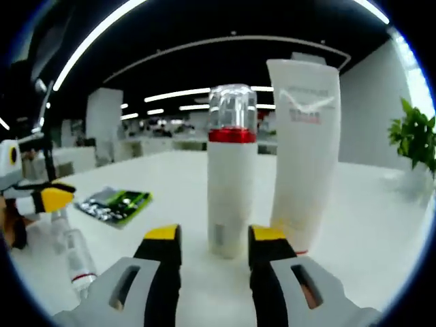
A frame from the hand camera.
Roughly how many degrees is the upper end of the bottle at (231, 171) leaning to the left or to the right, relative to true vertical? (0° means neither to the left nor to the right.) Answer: 1 deg to the right
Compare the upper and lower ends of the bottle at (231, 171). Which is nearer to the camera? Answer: the upper end
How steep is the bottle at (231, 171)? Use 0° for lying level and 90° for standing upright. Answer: 88 deg
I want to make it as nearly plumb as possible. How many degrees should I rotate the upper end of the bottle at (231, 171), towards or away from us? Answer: turn it 1 deg towards us
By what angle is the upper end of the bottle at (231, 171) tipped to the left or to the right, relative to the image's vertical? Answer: 3 deg to the right
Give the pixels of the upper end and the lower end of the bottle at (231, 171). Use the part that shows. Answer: (233, 84) and (225, 257)
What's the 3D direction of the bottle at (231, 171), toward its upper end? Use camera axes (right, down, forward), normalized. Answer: [0.03, -0.98, -0.18]
